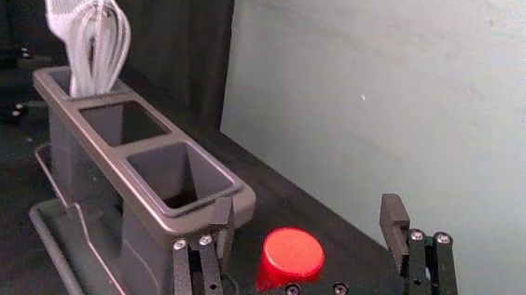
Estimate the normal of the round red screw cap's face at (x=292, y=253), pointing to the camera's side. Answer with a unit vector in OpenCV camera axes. (0.13, -0.81, -0.57)
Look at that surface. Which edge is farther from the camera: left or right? right
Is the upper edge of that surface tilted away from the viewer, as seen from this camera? yes
